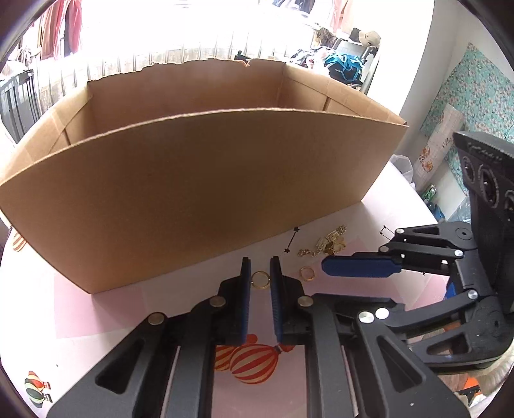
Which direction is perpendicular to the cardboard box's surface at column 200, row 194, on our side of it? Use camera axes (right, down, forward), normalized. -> [0.44, 0.75, -0.50]
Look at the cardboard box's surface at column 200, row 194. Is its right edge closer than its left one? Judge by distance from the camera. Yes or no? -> no
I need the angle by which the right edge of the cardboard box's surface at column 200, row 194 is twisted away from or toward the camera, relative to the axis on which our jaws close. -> 26° away
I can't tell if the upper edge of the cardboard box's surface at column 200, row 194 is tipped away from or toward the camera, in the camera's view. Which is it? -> toward
